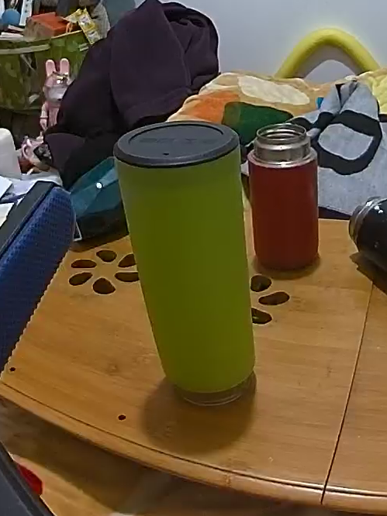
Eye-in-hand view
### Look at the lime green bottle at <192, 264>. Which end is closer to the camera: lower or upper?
upper

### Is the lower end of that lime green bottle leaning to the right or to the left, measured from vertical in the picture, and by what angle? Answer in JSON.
{"direction": "right", "degrees": 10}

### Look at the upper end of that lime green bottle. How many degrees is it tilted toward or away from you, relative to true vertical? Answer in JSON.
{"direction": "none", "degrees": 0}

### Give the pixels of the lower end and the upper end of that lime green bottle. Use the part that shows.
<221, 403> and <170, 122>

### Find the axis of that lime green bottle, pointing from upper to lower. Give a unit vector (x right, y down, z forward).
(0.13, 0.82, 0.55)

